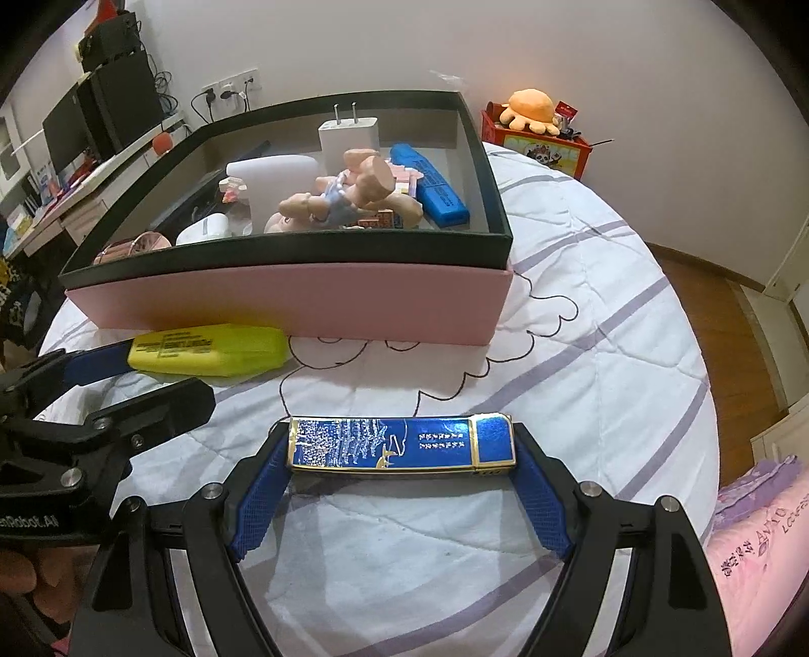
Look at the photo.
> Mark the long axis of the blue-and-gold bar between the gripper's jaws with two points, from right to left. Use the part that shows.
(515, 444) and (288, 441)
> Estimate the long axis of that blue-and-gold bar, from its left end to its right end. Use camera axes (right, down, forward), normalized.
(1.00, 0.00, -0.03)
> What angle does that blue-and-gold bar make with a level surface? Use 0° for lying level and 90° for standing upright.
0°
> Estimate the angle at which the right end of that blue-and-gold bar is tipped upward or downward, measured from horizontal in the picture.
1° down
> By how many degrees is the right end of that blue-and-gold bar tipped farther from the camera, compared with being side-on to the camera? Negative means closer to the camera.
-3
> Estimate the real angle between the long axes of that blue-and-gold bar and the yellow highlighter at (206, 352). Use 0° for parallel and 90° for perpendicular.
3°
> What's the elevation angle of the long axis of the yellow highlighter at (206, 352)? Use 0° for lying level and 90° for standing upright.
1°
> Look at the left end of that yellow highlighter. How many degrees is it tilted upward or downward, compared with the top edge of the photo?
3° down
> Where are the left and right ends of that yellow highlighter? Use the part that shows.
(127, 355) and (288, 348)
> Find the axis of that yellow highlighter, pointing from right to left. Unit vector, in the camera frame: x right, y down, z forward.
(-1.00, 0.04, -0.01)
